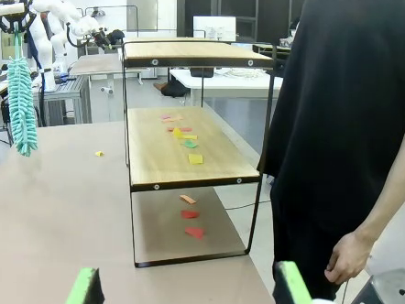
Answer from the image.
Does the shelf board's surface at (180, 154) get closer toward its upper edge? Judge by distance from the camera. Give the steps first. Normal (right, down, forward): [0.00, -0.91, -0.42]
Result: nope
